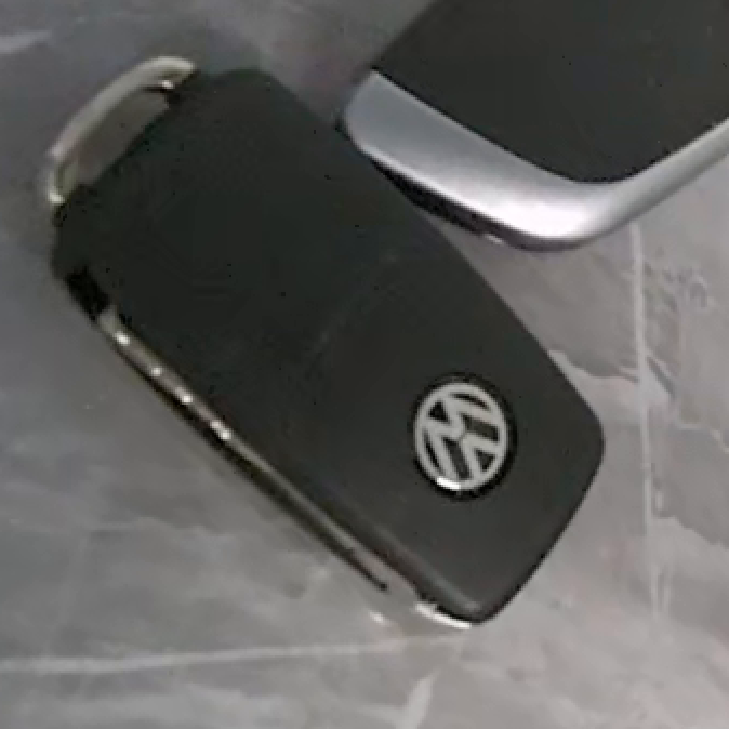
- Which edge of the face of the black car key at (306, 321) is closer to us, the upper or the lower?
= Lower
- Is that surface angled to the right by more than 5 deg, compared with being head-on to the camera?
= Yes
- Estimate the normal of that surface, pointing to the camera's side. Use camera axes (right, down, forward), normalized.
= (0.28, -0.17, -0.94)
